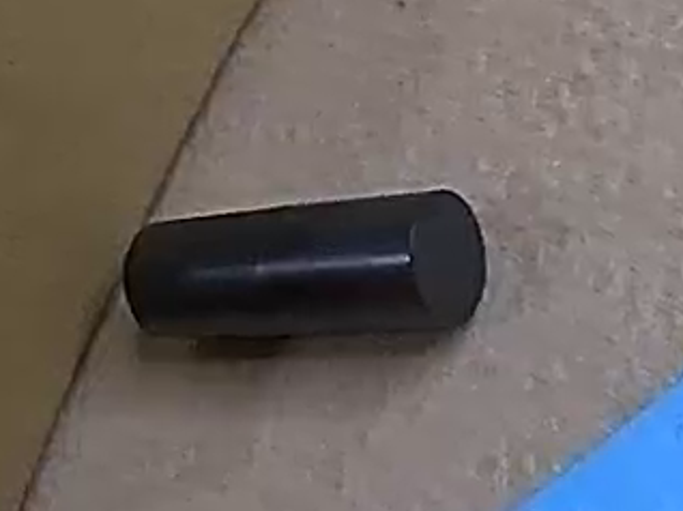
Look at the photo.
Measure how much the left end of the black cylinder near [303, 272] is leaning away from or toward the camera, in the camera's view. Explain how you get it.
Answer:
Ends: left [123, 282]; right [485, 261]
Axis, right to left (right, down, forward): (-0.81, 0.05, 0.58)
Result: Away from the camera by 38°
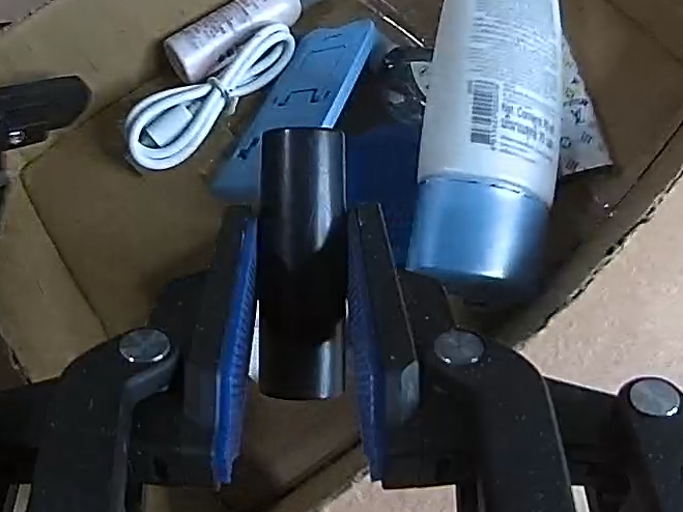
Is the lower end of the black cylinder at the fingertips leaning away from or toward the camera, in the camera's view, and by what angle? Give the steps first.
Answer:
Ends: lower [302, 399]; upper [302, 129]
Axis, upper to lower (right, down, forward): (0.01, 1.00, 0.06)
Result: Away from the camera by 4°
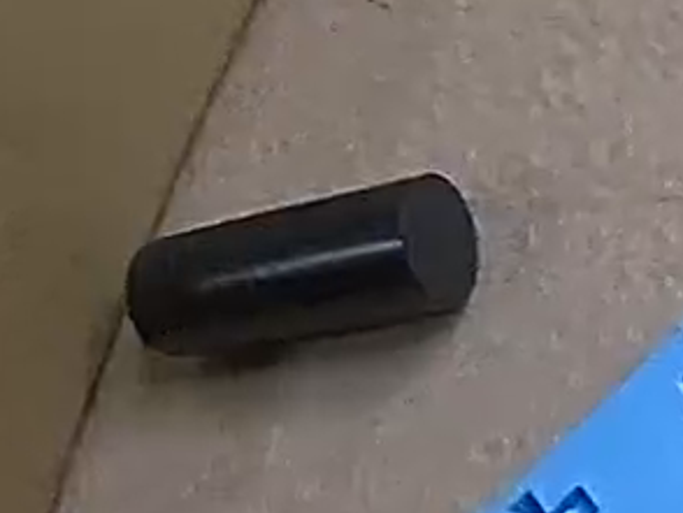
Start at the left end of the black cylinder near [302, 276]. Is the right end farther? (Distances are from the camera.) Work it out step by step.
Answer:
Ends: right [478, 234]; left [128, 320]
Axis, left to right (right, down, forward): (0.79, -0.19, -0.58)
Result: No
